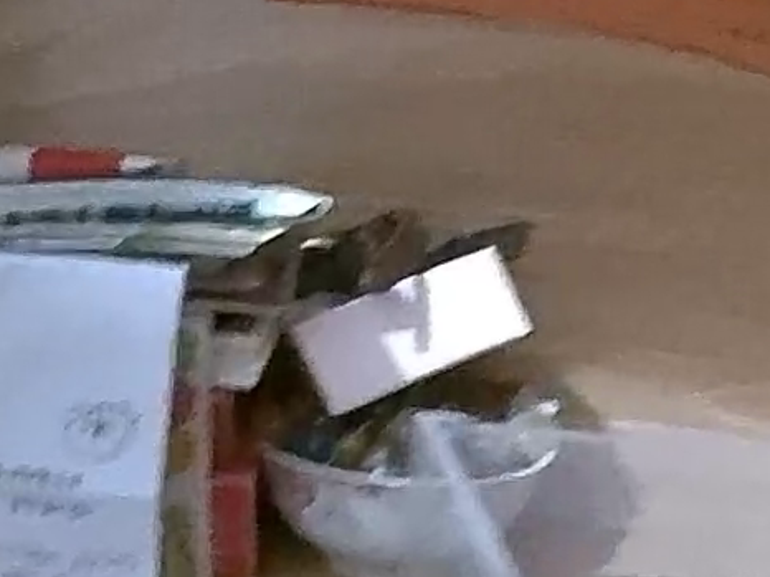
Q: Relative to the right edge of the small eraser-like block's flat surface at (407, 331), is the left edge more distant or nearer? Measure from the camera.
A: nearer
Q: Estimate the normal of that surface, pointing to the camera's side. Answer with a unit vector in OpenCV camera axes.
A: (0.13, -0.10, -0.99)
